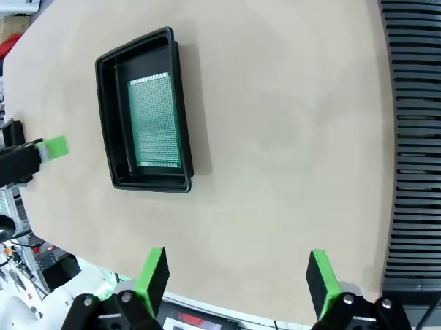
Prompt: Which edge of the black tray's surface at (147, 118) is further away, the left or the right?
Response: The left edge.

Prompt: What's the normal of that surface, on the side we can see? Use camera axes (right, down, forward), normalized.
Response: [-0.46, 0.24, -0.85]

